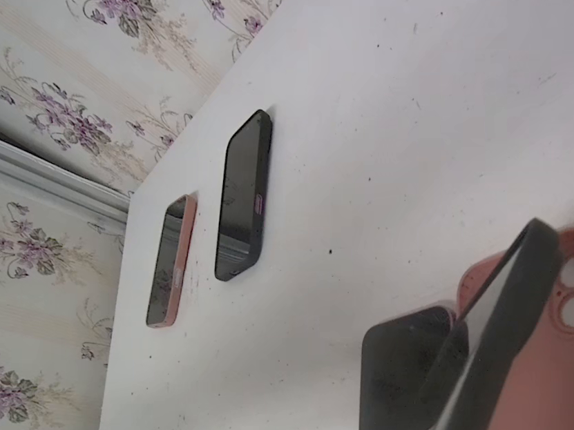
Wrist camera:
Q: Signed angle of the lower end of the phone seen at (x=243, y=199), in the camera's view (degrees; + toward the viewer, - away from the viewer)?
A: 30
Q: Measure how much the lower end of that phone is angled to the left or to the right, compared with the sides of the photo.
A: Left by 6 deg
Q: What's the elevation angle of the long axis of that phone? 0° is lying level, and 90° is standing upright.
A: 1 deg
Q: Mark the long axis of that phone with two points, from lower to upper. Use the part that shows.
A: (x=234, y=283) and (x=252, y=106)
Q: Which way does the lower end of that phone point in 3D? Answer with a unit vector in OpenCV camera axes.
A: (-0.11, 0.87, -0.48)
